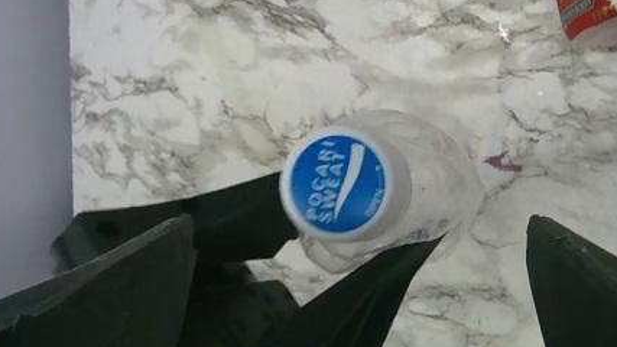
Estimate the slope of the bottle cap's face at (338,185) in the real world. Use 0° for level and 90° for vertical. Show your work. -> Normal (right, down, forward): [-0.25, -0.12, -0.96]
Up: [-0.61, 0.15, -0.78]
Result: 28 degrees
